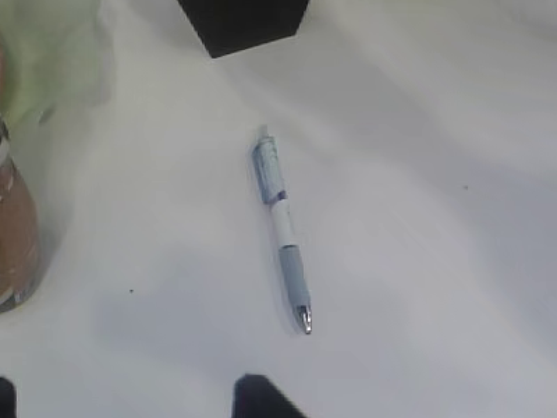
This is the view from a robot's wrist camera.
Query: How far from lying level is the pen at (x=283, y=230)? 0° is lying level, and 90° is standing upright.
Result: 0°.
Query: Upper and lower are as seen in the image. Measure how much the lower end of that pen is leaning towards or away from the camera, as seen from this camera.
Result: 27° towards the camera.
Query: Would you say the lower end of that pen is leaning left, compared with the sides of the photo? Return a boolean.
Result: False
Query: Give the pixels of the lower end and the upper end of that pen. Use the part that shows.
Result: (x=308, y=333) and (x=258, y=127)
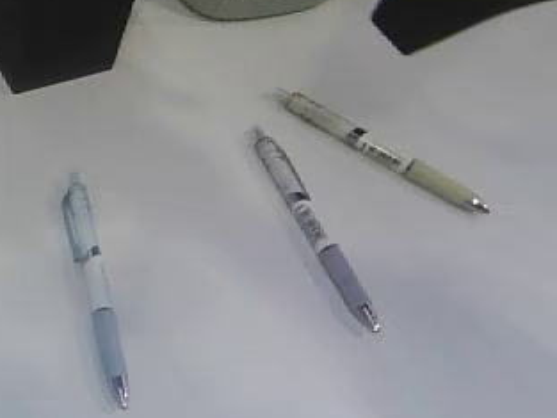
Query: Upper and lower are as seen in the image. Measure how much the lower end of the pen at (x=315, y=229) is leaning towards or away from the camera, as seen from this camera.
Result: 27° towards the camera.
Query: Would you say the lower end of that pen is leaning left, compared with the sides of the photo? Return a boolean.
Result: False
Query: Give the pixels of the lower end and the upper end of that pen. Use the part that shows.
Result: (x=375, y=333) and (x=256, y=128)
